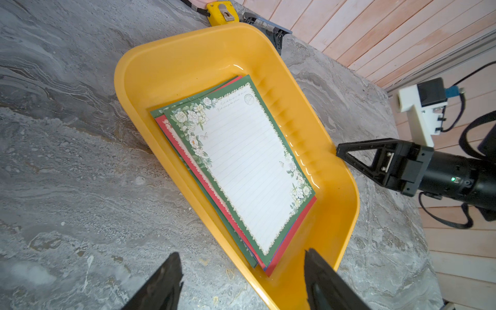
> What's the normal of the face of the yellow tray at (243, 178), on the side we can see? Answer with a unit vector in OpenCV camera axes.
(0.50, -0.27, -0.83)
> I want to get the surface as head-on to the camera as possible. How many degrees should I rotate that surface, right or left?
Turn it left by 29 deg.
